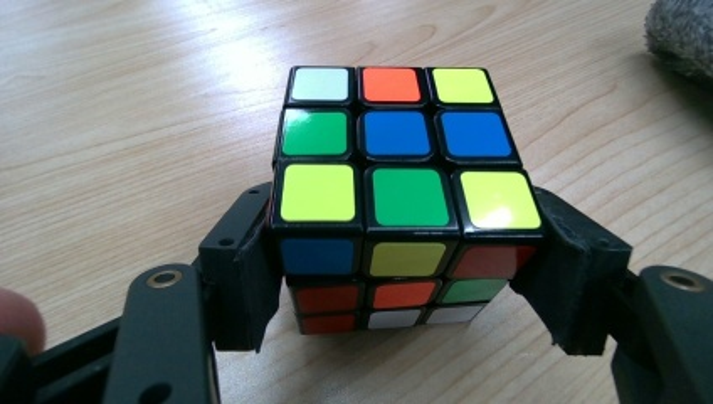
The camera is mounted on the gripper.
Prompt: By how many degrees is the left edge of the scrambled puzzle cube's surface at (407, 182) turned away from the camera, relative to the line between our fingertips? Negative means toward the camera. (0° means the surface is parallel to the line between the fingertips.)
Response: -3

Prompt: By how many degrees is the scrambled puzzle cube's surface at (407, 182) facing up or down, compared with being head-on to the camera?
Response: 38° up

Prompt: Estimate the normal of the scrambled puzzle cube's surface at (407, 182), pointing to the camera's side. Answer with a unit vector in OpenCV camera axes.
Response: [0.06, -0.56, -0.83]

